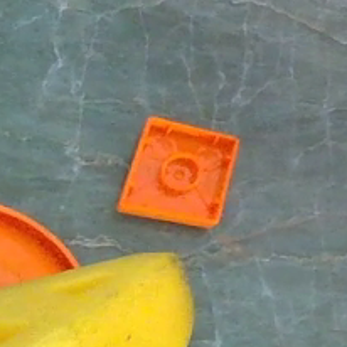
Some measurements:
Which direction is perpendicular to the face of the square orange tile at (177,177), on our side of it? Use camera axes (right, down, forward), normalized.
(0.17, -0.14, -0.97)

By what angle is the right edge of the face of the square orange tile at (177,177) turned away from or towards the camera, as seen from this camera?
10° away from the camera

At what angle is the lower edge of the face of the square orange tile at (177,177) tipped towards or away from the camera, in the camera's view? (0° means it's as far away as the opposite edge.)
8° towards the camera

